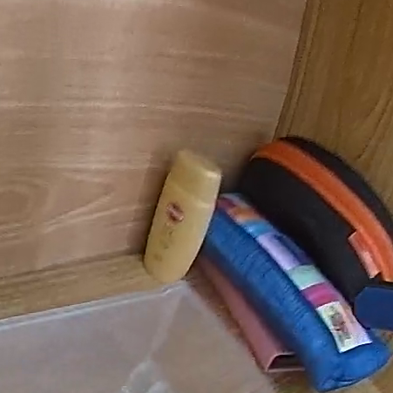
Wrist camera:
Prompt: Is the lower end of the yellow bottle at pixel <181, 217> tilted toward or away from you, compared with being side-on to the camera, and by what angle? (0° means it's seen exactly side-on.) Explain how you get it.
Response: Ends: lower <160, 280>; upper <198, 153>
Axis, upper to lower (right, down, forward): (-0.30, 0.88, 0.36)
Result: Away from me by 24°.

